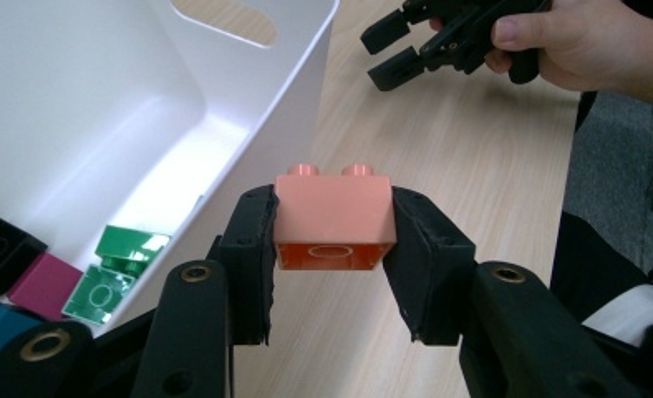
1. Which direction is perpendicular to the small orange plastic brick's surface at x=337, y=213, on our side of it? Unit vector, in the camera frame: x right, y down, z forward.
(0.05, -0.32, -0.95)
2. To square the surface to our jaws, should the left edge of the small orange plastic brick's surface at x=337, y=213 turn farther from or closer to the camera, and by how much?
turn it closer to the camera by 1 deg
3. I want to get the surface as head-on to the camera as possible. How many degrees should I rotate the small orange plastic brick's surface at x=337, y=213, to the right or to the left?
turn it left by 4 deg
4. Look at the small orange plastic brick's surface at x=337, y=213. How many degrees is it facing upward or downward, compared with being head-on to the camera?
up by 16 deg
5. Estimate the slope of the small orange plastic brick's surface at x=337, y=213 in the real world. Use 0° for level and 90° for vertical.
11 deg
